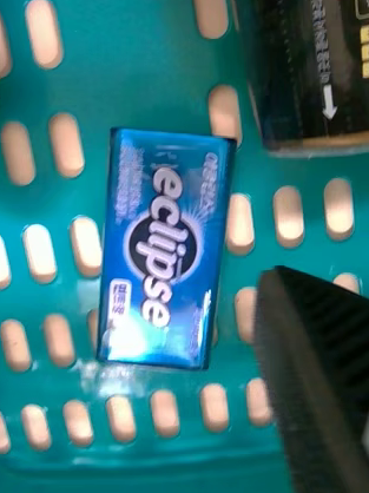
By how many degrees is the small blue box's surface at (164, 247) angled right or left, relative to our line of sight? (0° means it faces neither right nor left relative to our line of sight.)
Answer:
0°
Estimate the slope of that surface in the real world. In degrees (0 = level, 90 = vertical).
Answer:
2°
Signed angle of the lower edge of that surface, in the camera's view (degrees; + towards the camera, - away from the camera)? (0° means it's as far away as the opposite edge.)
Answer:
-13
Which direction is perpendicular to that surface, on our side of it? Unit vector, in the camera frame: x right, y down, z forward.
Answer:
(0.04, 0.22, -0.98)
